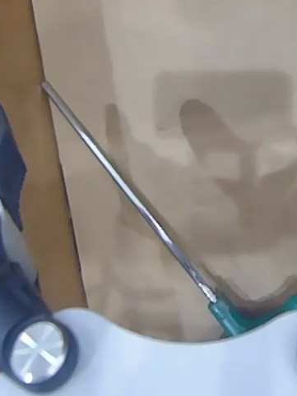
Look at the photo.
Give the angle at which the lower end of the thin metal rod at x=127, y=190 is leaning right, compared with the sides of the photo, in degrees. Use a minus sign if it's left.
38
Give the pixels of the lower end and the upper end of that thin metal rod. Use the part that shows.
x=216, y=302 and x=43, y=81
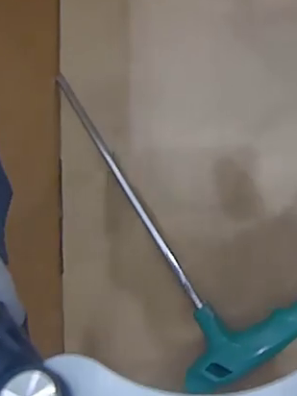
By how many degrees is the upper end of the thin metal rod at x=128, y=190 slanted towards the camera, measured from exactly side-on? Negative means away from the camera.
-6
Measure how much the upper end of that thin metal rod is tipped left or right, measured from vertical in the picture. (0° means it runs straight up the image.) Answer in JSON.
{"direction": "left", "degrees": 32}
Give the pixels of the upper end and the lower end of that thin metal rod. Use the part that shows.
x=58, y=75 and x=201, y=308
